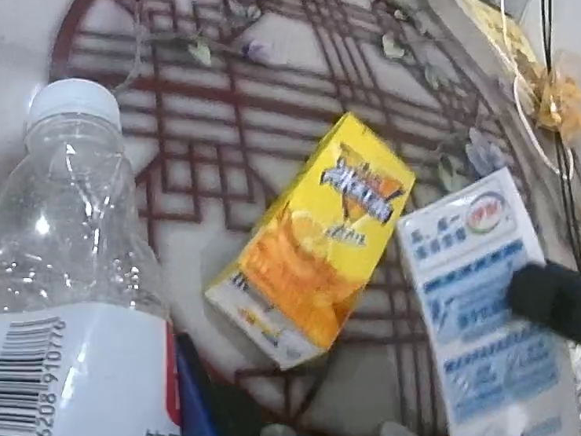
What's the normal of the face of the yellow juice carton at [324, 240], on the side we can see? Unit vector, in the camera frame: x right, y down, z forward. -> x=0.49, y=-0.44, z=-0.75
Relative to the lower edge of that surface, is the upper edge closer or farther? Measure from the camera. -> Farther
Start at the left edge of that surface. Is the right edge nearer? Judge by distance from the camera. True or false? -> False
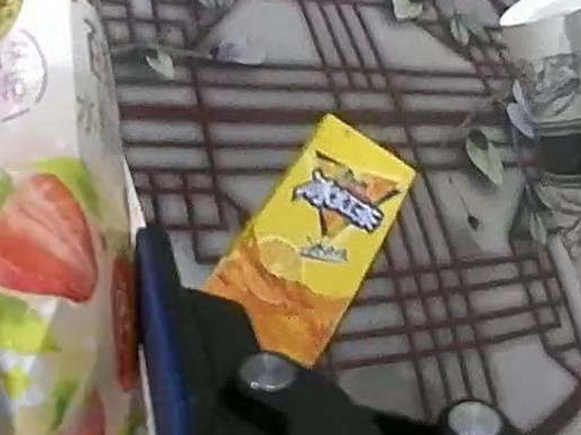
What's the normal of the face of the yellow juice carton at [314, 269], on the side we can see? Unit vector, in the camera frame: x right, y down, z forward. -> x=0.36, y=-0.50, z=-0.79
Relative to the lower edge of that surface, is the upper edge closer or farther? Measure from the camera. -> Farther
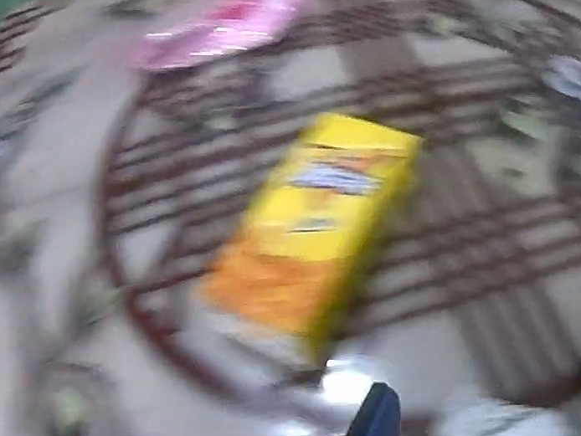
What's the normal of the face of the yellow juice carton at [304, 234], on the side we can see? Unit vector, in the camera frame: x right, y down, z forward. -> x=-0.17, y=-0.61, z=-0.77
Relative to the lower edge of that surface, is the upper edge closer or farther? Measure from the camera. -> Farther
